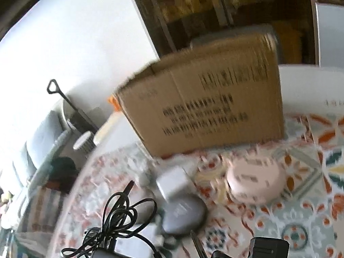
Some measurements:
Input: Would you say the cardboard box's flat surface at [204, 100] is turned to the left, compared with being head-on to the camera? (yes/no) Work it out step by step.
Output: Normal (right, down, forward): [-0.30, 0.60, -0.74]
Result: Yes
